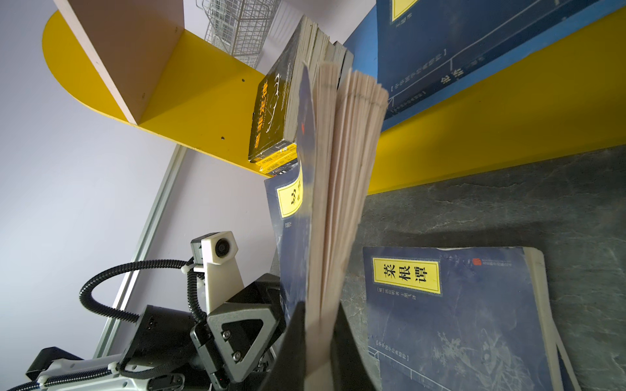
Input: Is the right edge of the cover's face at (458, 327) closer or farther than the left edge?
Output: Closer.
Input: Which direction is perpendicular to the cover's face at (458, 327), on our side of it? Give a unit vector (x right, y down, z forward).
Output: [-0.89, -0.13, -0.44]
